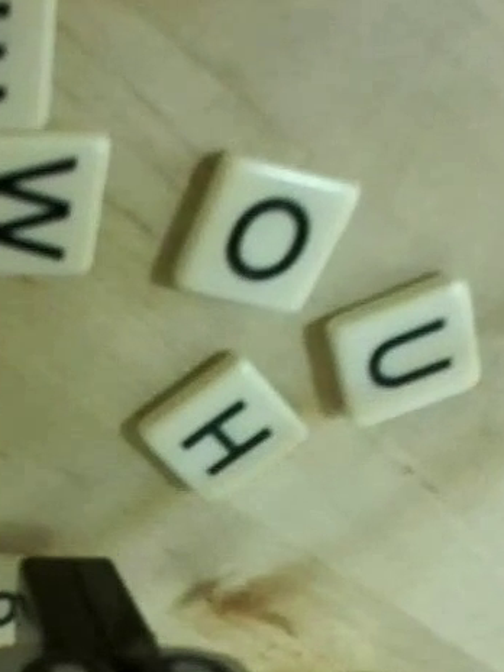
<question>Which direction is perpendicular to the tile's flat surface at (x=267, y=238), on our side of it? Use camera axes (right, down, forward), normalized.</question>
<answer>[0.33, 0.44, -0.83]</answer>
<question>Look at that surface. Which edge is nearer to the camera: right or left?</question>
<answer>the left edge</answer>
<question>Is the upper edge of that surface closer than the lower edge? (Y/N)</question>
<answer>Y</answer>
